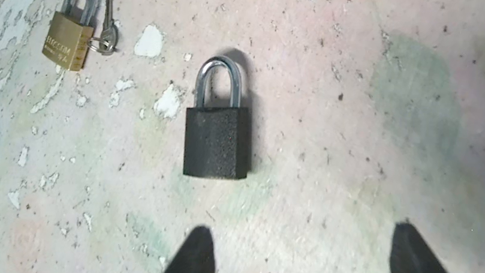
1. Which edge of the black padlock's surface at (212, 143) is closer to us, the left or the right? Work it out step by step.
Normal (right, down, forward): [-0.59, 0.04, -0.81]
Result: right
